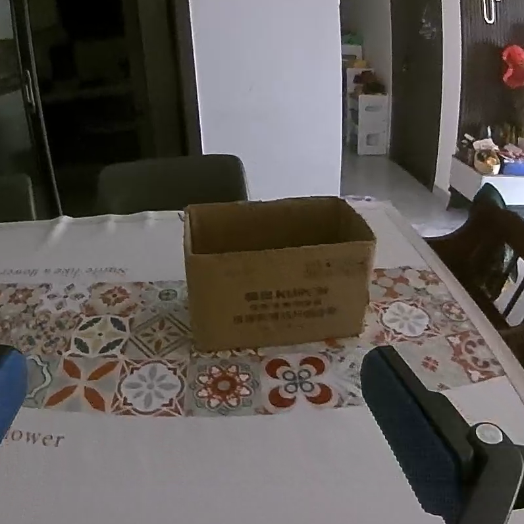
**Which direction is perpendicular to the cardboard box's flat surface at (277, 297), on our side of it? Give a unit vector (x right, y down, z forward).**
[0.14, 0.53, -0.84]

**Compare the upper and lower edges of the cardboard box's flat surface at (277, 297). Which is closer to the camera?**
The upper edge.

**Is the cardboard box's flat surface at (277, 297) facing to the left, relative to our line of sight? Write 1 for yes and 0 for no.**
0

